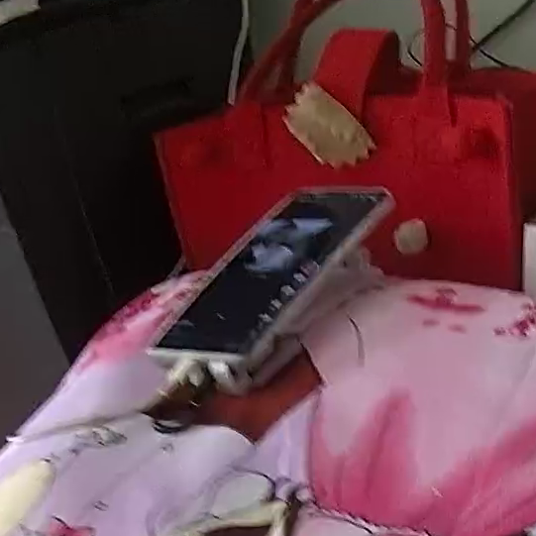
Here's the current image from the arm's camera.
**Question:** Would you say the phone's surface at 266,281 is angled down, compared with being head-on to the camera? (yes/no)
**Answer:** no

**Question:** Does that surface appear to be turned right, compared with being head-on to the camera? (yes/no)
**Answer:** no

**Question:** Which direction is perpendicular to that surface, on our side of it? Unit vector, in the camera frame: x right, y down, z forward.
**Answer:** [-0.34, -0.79, -0.51]

